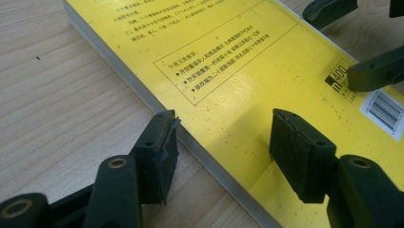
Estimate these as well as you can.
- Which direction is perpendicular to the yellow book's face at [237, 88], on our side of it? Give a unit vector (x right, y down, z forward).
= x=0.22, y=-0.45, z=-0.86
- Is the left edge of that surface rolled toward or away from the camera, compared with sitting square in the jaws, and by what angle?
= toward by 13°
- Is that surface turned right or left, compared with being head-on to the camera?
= right
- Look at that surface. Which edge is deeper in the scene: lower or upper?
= upper
